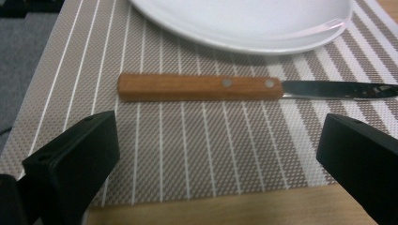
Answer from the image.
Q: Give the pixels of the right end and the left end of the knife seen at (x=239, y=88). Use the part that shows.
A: (x=397, y=91) and (x=117, y=86)
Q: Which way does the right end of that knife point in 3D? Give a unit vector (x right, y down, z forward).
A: (0.97, -0.01, 0.24)
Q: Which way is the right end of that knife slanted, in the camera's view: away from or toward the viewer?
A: away
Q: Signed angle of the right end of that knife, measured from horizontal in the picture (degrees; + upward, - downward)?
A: -1
